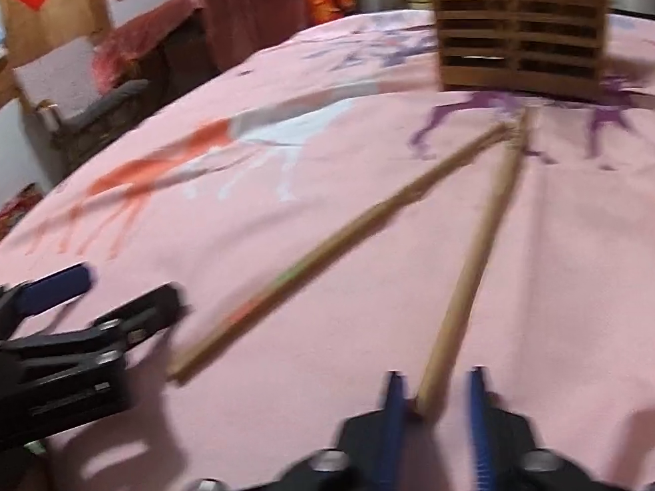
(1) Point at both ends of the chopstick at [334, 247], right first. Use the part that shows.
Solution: [509, 125] and [170, 380]
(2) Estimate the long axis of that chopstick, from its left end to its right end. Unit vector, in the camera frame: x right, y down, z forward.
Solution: [0.75, -0.55, 0.36]
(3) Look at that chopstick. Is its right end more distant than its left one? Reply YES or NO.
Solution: YES
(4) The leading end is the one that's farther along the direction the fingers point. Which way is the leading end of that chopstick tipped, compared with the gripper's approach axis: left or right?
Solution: right
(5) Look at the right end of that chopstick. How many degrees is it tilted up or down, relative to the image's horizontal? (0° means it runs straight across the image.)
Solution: up by 37°
